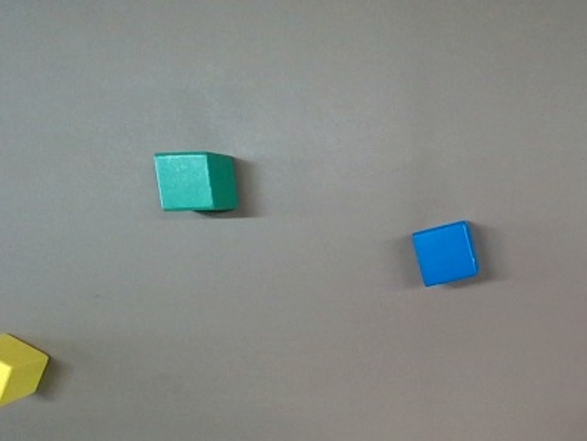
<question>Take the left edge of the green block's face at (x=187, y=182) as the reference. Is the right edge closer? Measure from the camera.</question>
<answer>Yes</answer>
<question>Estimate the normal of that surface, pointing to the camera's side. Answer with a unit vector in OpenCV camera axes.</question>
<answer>[-0.35, 0.02, -0.94]</answer>
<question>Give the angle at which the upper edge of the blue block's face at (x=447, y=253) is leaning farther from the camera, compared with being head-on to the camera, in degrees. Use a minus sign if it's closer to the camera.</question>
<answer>-4</answer>
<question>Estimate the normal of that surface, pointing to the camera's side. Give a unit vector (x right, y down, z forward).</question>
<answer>[-0.37, 0.03, -0.93]</answer>
